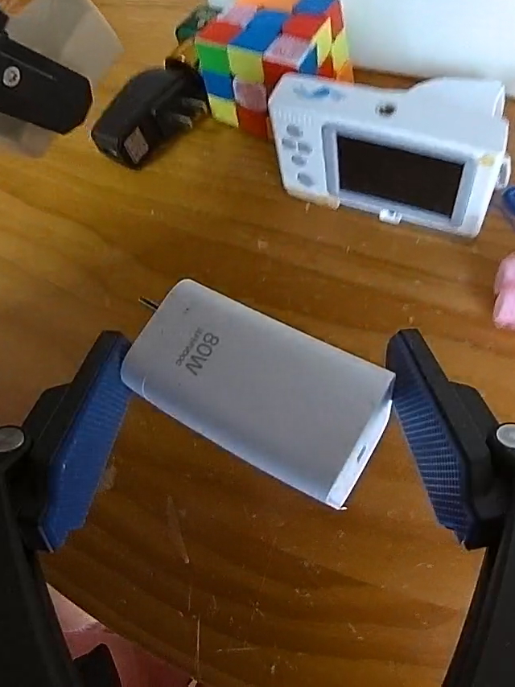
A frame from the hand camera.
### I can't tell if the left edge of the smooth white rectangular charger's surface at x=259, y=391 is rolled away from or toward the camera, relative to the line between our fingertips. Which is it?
away from the camera

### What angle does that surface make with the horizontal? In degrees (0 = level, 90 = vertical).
3 deg

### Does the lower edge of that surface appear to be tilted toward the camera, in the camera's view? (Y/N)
Y

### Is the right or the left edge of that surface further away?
the left edge

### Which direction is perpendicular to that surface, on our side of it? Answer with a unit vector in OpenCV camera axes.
(-0.22, -0.37, -0.90)

